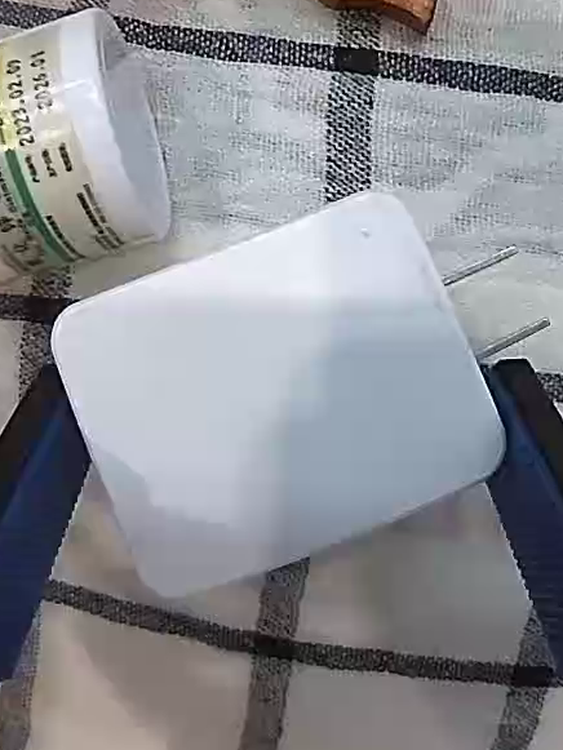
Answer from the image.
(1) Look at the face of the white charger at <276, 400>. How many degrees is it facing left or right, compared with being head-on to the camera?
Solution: Left by 2 deg
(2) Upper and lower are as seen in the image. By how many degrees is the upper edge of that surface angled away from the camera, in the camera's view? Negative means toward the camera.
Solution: 0
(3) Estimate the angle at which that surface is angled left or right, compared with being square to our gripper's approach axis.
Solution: Left by 2 deg
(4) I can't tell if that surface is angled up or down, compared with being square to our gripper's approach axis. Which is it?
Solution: Up
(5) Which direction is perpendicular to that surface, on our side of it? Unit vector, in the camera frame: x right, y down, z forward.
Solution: [-0.03, -0.02, -1.00]
